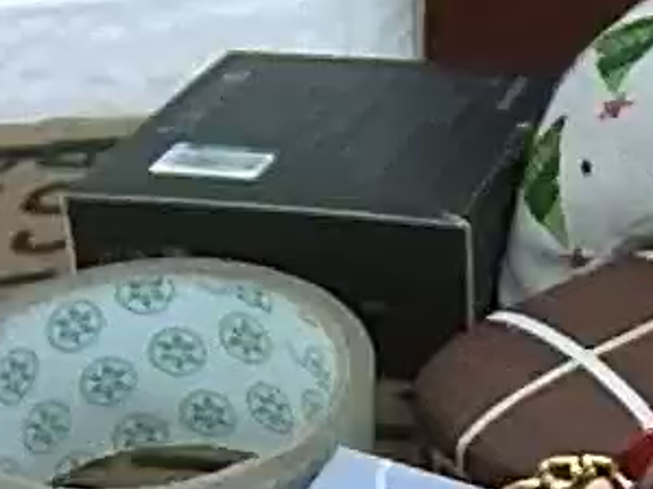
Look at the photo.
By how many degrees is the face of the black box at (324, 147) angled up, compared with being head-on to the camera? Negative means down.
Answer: 67
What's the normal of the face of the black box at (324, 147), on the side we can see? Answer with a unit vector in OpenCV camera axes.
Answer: (-0.07, -0.89, -0.45)
